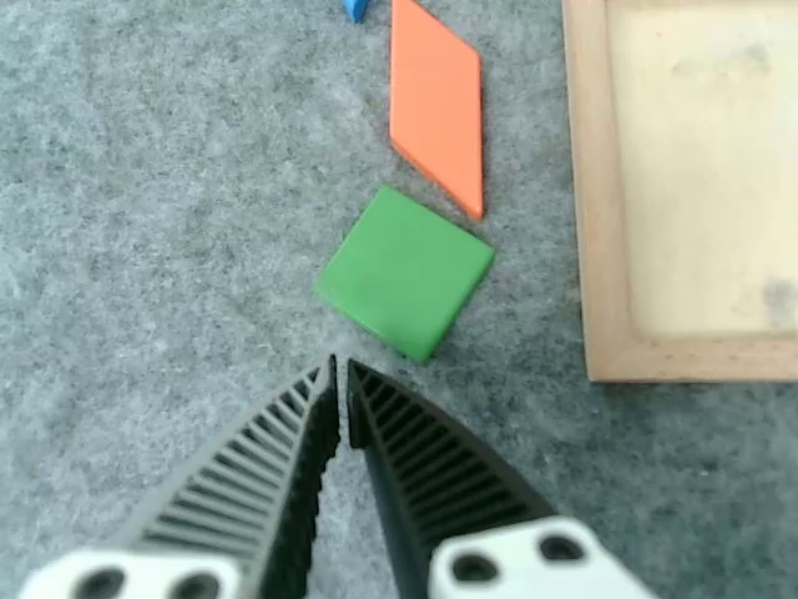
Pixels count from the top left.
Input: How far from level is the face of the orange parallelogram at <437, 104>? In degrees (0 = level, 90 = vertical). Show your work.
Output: Normal (right, down, forward): (-0.11, -0.21, -0.97)
Up: (-0.10, -0.21, -0.97)
Result: 1 degree.
